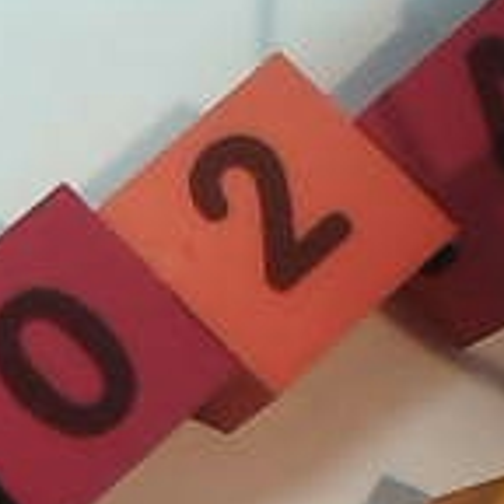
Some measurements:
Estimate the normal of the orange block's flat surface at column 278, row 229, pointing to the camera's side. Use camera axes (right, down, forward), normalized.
[0.16, -0.21, -0.96]
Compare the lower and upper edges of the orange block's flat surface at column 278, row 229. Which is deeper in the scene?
upper
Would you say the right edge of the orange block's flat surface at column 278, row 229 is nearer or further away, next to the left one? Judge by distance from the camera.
further away
